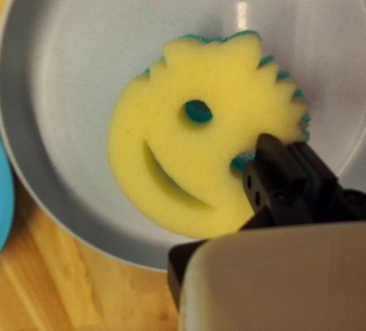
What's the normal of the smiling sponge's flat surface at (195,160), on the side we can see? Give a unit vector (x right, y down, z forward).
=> [-0.08, 0.35, -0.93]
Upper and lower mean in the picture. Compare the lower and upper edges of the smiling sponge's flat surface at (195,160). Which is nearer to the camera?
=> Upper
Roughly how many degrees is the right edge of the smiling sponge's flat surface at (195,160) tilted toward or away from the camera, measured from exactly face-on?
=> Toward by 2°
